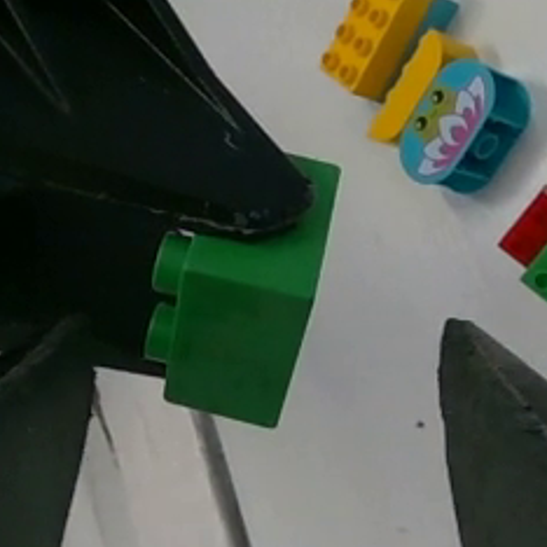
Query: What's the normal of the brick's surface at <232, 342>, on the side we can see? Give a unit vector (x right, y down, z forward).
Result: x=-0.14, y=0.62, z=-0.77
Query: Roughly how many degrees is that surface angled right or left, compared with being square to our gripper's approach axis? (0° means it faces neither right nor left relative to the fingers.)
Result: left by 6°
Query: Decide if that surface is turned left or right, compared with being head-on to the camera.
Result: left
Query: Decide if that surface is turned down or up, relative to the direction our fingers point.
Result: up
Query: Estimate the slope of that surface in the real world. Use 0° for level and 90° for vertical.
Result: 56°
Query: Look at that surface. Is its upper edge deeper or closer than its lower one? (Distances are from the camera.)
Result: closer
